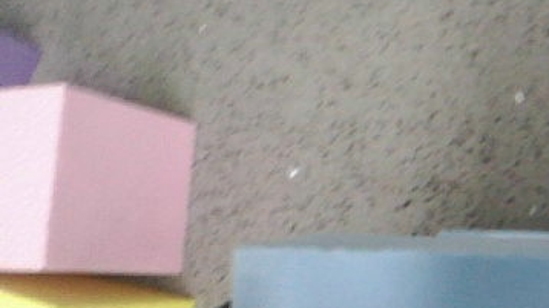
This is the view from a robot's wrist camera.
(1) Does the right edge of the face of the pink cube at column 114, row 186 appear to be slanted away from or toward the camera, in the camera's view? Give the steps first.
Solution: Normal (right, down, forward): (0.82, -0.03, -0.57)
Result: Away
